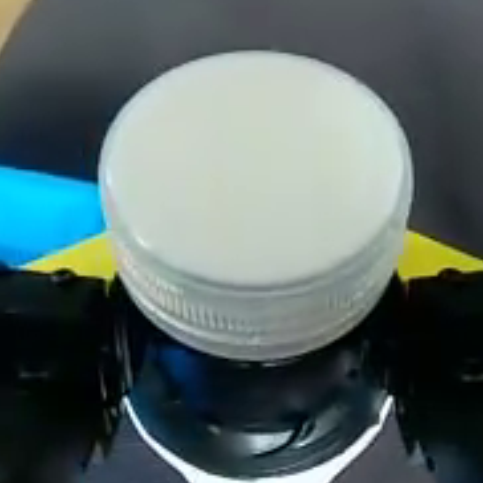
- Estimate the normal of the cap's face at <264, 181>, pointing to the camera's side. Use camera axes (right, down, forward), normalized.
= (-0.04, -0.35, -0.94)
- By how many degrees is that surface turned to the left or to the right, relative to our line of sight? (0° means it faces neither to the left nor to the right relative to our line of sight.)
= 0 degrees
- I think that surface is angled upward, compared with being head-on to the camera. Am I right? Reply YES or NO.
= YES
